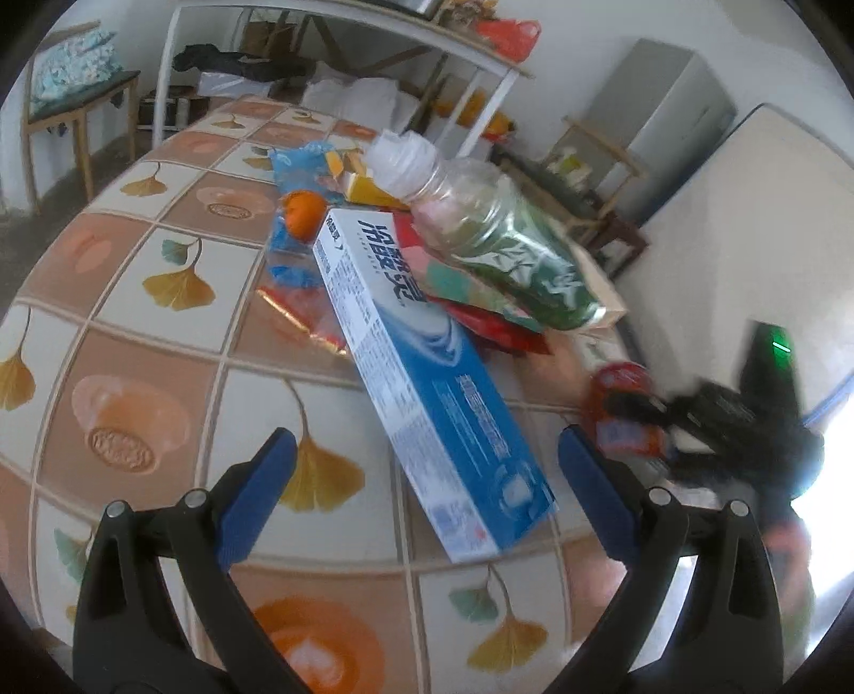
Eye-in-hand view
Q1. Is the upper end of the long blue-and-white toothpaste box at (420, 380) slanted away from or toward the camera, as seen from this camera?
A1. Away from the camera.

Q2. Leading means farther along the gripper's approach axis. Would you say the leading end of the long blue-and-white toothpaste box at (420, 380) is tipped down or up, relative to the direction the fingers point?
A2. Up.

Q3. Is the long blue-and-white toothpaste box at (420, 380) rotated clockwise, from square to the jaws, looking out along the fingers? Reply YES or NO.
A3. NO

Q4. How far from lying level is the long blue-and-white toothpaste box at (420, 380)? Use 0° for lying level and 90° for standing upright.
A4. 2 deg.

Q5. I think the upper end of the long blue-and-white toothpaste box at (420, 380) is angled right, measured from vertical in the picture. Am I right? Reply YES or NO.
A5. NO

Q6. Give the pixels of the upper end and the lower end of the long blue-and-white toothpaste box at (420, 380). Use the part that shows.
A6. (335, 208) and (511, 548)

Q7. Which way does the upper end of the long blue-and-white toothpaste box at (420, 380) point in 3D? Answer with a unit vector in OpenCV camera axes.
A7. x=-0.45, y=-0.82, z=0.36

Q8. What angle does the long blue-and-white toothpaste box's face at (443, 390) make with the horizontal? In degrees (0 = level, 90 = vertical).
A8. 3 deg.

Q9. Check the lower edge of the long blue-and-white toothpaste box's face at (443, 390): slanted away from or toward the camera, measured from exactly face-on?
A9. Toward the camera.

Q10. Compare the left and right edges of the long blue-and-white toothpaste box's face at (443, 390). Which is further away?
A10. The right edge.

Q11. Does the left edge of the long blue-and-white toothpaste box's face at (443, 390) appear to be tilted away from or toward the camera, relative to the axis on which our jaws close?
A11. Toward the camera.

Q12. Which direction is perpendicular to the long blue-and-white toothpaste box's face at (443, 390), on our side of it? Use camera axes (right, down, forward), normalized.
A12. x=0.45, y=-0.55, z=-0.70

